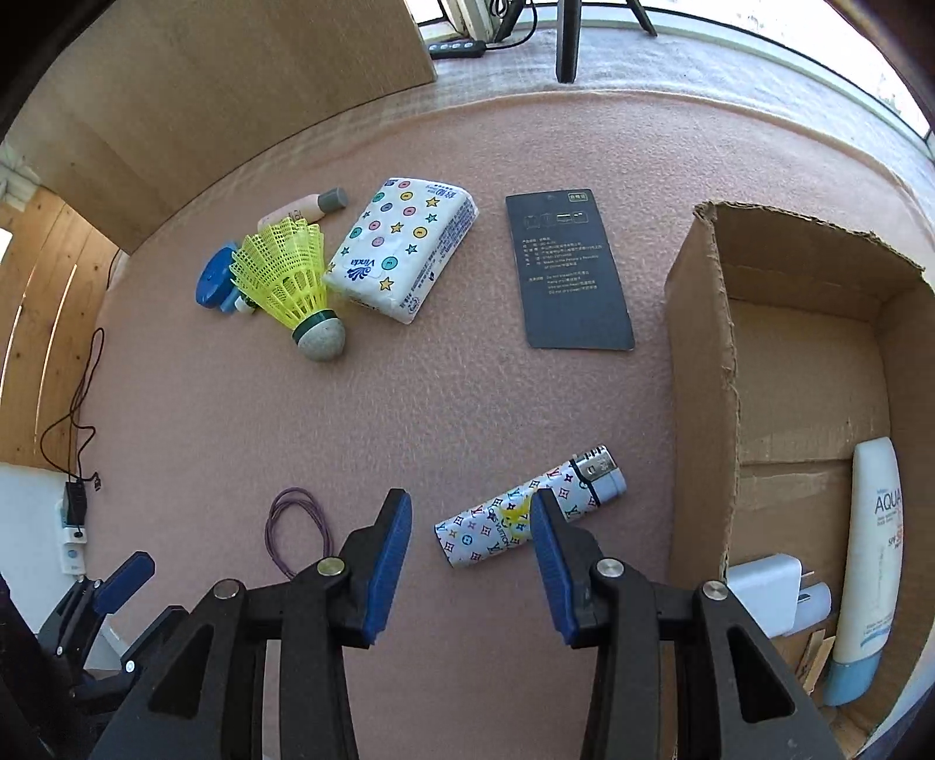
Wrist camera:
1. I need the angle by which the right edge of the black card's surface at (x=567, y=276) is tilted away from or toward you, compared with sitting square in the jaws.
15 degrees toward
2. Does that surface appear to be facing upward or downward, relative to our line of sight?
up
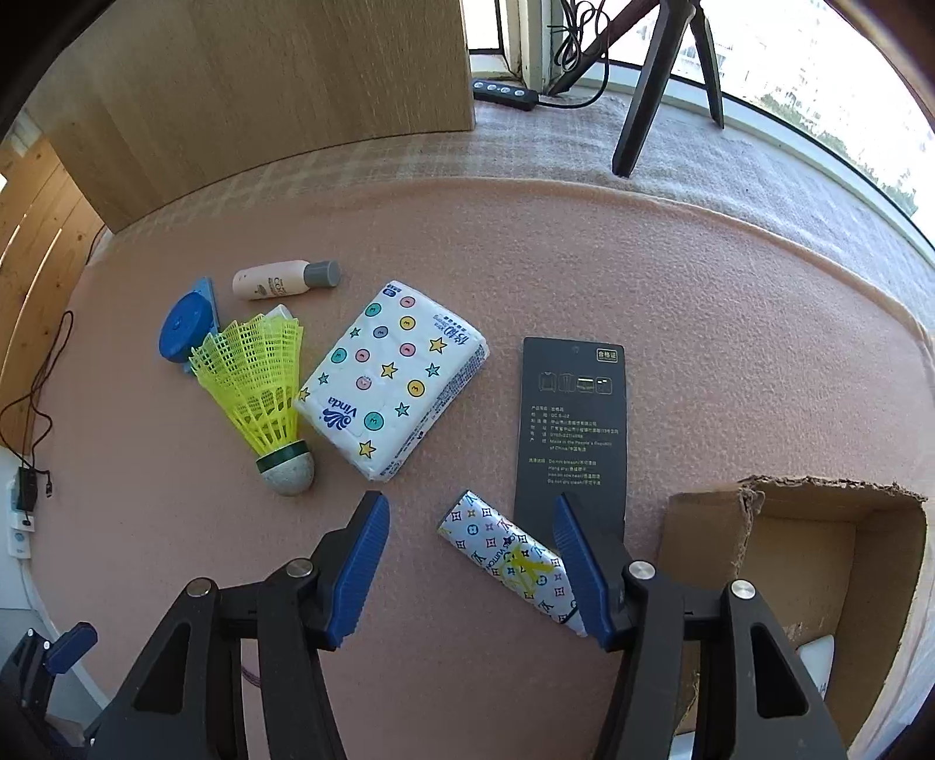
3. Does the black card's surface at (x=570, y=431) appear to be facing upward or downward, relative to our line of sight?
up
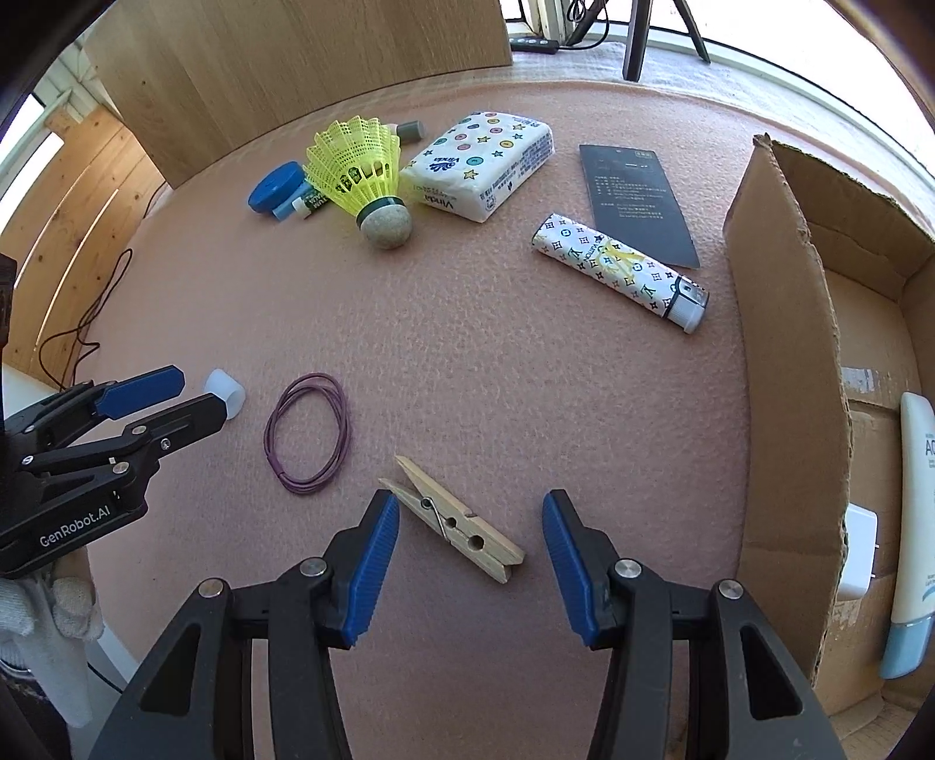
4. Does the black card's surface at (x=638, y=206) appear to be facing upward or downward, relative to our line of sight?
up
